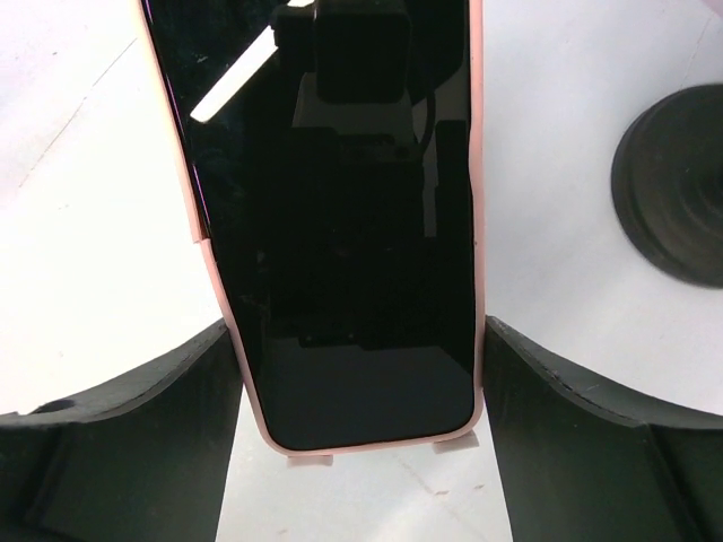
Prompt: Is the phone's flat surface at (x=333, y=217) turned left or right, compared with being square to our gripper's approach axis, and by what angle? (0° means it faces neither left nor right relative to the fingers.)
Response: Right by 5°

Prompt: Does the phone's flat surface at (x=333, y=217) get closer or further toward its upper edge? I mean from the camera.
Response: Closer

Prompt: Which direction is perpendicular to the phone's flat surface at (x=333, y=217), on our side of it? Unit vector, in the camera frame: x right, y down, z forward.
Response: (0.06, 0.35, -0.94)

